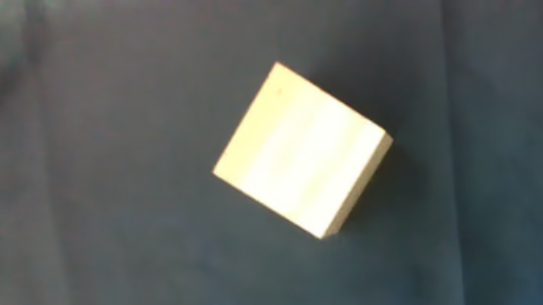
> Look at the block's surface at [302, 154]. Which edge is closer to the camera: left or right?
the right edge
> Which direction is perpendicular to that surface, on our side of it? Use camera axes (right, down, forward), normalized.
[-0.22, -0.05, -0.97]
